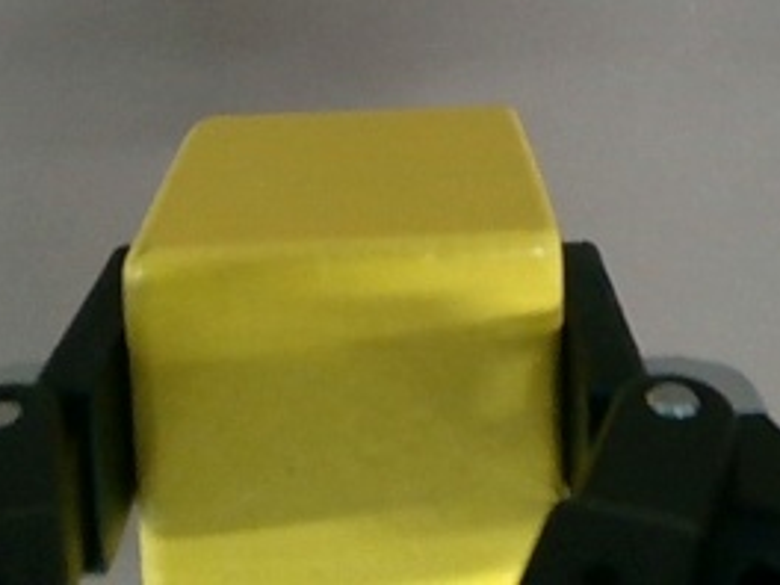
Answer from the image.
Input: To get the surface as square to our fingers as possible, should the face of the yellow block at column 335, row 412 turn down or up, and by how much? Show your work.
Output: Normal (right, down, forward): (0.00, 0.46, -0.89)
Fingers: (0.02, -0.45, 0.89)
Result: Turn it up by 1°.
